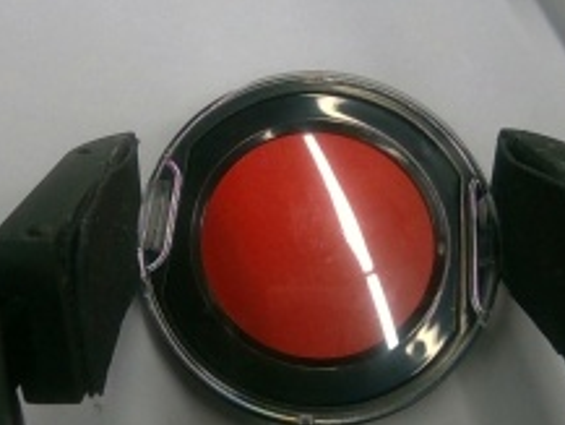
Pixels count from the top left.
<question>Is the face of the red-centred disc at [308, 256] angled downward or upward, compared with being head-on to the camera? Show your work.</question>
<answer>Normal (right, down, forward): x=0.03, y=-0.28, z=-0.96
Result: Upward.</answer>
